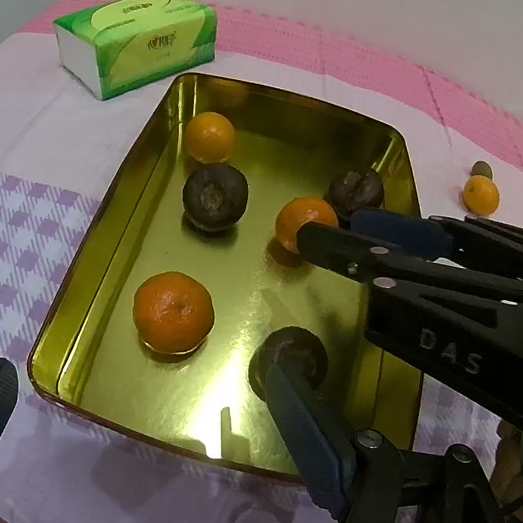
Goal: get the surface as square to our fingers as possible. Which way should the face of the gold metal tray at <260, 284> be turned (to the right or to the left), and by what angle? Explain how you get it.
Normal (right, down, forward): (0.22, -0.49, -0.84)
Fingers: (-0.33, -0.26, 0.91)
Result: Turn it right by 7 deg.
